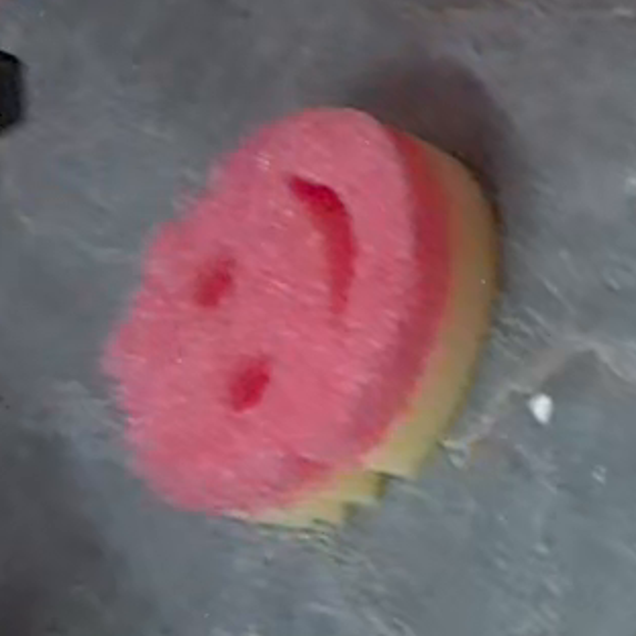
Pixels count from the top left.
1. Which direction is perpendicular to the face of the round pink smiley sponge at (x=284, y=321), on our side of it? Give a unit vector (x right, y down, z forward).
(-0.70, -0.20, -0.68)
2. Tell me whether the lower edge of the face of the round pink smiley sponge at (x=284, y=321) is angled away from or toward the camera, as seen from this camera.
Toward.
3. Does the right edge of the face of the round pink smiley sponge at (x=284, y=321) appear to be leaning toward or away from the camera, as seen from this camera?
Toward.
